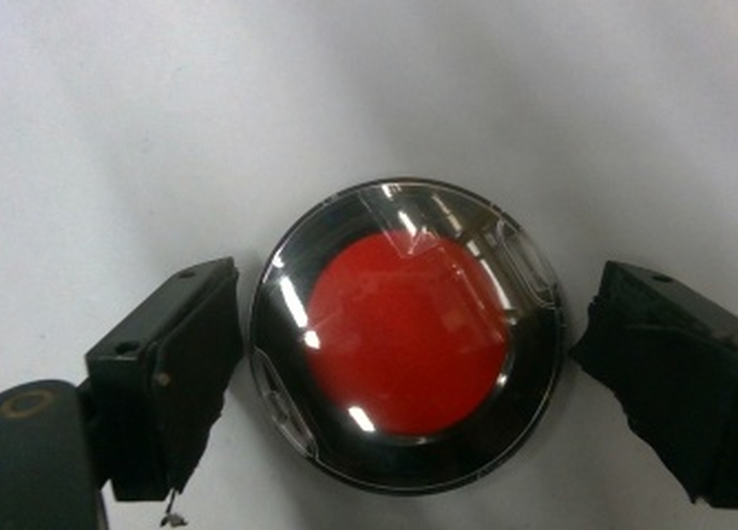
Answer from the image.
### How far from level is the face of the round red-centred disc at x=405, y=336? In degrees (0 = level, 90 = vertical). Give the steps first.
Normal (right, down, forward): (-0.03, -0.05, -1.00)
Up: (-0.01, -0.06, -1.00)
Result: 2°

